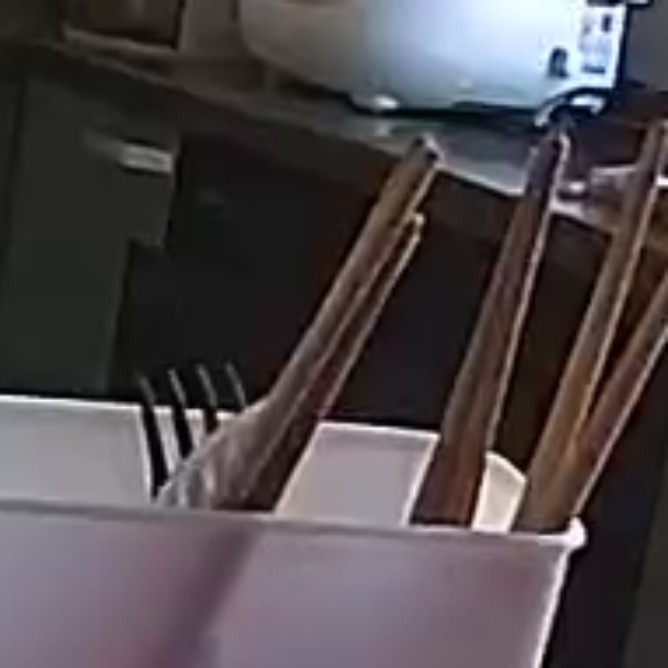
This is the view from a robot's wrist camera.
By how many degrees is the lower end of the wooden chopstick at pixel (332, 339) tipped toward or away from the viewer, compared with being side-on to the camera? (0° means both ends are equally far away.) away from the viewer by 6°
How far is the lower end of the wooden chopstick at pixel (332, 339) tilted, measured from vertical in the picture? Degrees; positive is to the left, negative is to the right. 29
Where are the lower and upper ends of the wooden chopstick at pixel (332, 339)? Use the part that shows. (233, 517) and (430, 160)
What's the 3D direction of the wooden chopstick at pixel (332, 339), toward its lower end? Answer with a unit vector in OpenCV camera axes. [-0.48, 0.87, 0.11]
